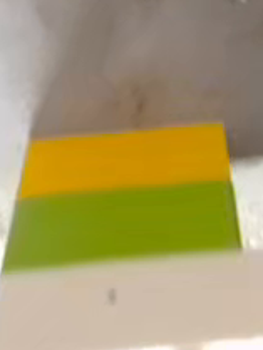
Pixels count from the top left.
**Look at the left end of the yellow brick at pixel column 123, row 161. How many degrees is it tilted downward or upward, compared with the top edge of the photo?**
5° down.

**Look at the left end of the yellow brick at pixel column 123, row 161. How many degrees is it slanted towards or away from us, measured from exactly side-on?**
5° away.

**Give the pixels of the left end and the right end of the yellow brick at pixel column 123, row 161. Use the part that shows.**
column 17, row 170 and column 228, row 152

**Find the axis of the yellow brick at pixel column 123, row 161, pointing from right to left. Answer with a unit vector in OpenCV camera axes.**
x=-0.99, y=0.07, z=0.08

